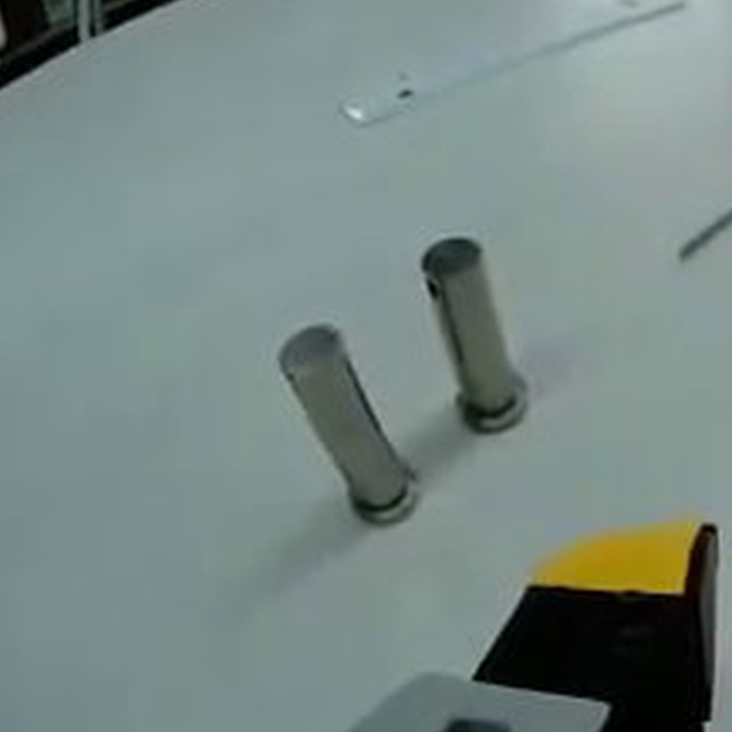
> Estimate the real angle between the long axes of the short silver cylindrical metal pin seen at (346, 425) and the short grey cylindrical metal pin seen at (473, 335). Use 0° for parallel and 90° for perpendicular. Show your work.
Ends: upper (300, 331); lower (399, 517)
Axis, lower to upper (right, down, forward): [-0.32, -0.71, -0.63]
Other ends: upper (448, 239); lower (503, 430)
Other axis, lower to upper: [-0.31, -0.70, -0.64]
Result: 1°.
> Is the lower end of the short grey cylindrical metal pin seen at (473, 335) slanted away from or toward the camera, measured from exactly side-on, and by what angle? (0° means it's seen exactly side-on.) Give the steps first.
Ends: lower (503, 430); upper (448, 239)
Axis, upper to lower (right, down, forward): [0.31, 0.70, 0.64]
Result: Away by 41°.
